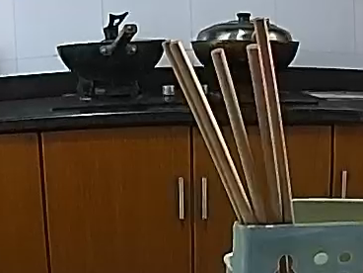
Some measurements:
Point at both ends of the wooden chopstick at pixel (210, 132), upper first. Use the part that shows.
(170, 40) and (249, 225)
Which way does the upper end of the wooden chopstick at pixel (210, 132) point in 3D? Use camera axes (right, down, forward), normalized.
[-0.39, -0.90, -0.20]
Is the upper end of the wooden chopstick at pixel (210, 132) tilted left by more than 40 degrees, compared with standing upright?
No
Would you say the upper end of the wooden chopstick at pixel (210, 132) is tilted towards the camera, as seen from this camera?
Yes
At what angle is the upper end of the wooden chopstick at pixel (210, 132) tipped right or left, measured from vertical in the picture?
23 degrees left
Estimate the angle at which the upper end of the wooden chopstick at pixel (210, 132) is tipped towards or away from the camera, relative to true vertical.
7 degrees towards
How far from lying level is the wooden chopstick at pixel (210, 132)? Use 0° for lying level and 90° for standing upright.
66 degrees
